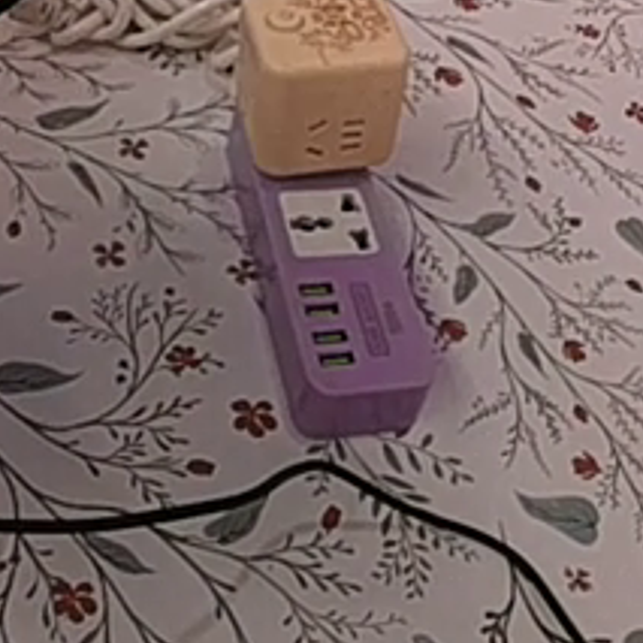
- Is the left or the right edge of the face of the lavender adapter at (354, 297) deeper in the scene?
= the right edge
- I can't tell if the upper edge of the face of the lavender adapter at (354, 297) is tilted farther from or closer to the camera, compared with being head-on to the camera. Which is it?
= farther from the camera
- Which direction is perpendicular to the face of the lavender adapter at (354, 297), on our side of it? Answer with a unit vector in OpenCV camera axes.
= [0.16, -0.59, -0.79]
